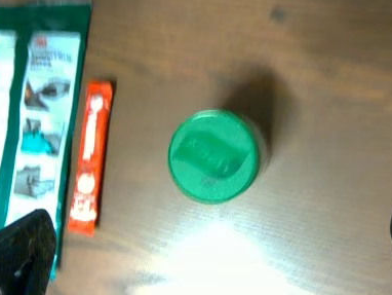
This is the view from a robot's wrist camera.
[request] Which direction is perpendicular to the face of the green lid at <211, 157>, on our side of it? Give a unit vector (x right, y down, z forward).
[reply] (-0.33, 0.03, -0.94)
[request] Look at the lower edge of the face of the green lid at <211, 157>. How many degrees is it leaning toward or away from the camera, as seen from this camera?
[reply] away by 3 degrees
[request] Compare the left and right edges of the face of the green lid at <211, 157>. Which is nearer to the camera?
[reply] right
